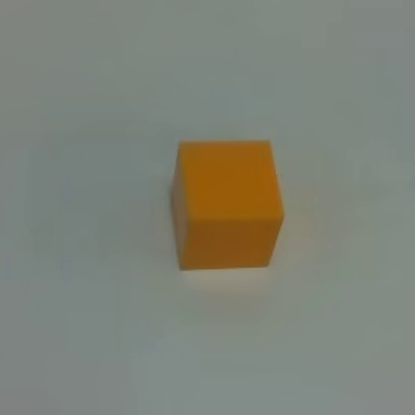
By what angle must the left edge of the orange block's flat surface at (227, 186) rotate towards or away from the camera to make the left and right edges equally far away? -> turn it away from the camera by 8 degrees
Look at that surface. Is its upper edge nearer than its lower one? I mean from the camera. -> no
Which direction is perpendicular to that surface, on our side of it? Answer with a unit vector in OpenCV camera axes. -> x=0.09, y=-0.59, z=-0.80
